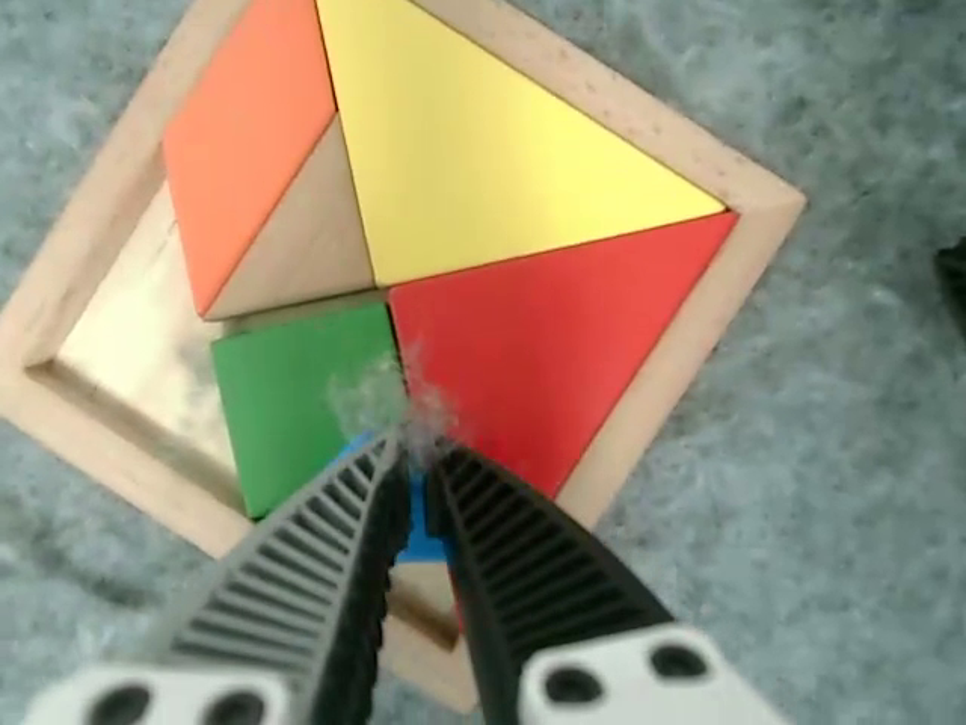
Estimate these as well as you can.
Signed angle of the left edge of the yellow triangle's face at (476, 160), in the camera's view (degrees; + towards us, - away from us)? -1
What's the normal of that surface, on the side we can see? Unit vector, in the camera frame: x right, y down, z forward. [-0.01, -0.02, -1.00]
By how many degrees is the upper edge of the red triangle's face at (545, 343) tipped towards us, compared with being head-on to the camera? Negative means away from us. -2
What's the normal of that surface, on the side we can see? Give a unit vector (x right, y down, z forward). [-0.01, 0.00, -1.00]
